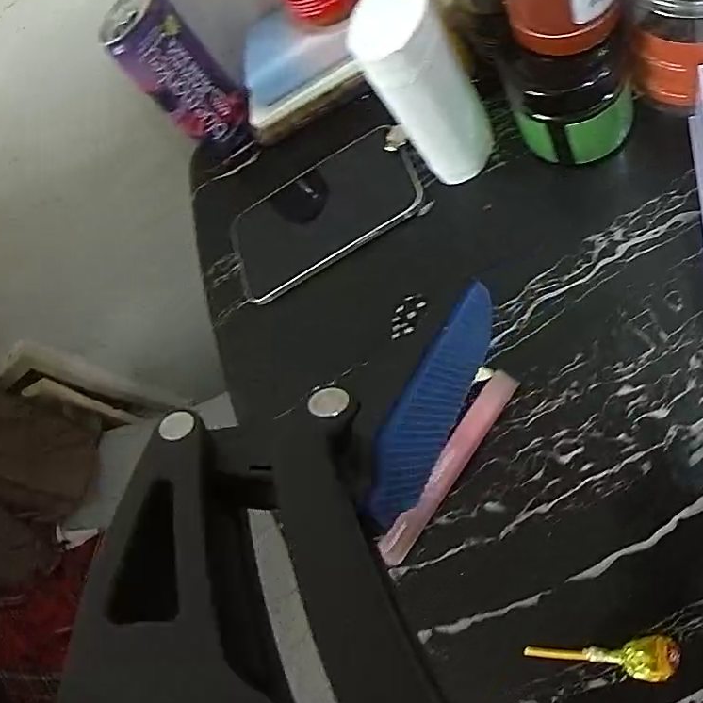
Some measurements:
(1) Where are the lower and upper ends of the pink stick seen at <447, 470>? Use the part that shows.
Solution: <388, 565> and <507, 374>
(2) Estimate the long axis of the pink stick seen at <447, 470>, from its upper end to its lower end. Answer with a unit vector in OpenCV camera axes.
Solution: x=-0.55, y=0.81, z=0.19
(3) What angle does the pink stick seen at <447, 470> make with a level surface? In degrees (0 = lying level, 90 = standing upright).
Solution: 1 degree
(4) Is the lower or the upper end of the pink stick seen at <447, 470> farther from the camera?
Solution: the lower end
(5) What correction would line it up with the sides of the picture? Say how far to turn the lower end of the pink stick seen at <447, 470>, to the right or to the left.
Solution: turn it to the right by 32 degrees
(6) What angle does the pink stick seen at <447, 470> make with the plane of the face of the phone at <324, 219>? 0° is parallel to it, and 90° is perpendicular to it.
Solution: 2 degrees
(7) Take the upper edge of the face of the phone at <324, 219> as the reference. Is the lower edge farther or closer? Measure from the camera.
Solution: closer
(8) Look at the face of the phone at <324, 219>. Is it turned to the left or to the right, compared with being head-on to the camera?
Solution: to the left
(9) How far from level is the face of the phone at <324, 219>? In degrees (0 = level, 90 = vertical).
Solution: 1 degree
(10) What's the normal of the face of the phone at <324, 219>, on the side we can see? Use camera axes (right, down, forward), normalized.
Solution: x=-0.50, y=-0.18, z=-0.85
